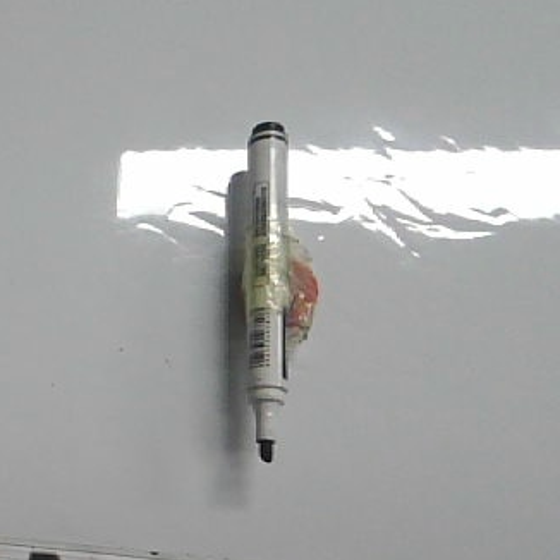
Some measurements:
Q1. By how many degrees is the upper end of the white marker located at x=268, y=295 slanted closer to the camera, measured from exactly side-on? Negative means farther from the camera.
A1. -24

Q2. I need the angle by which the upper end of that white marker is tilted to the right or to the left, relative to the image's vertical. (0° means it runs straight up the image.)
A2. Right by 1 deg.

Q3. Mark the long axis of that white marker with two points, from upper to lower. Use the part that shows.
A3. x=271, y=122 and x=266, y=461

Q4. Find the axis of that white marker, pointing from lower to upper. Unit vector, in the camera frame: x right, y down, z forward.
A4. [-0.01, -0.91, 0.41]

